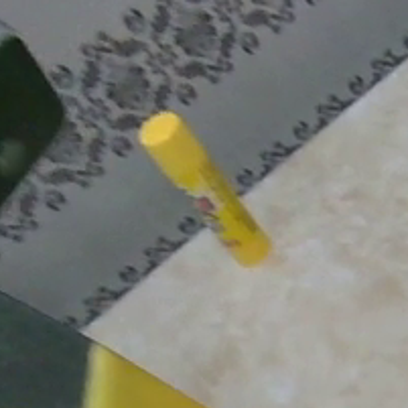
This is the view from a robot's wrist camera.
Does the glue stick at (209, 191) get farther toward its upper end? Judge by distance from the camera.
no
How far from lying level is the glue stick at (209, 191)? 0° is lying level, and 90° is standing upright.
89 degrees
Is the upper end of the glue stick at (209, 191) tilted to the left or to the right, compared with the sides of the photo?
left
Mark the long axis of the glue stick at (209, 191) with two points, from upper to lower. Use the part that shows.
(151, 117) and (262, 259)
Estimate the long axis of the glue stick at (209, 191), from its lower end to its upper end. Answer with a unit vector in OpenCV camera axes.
(-0.51, -0.65, -0.56)
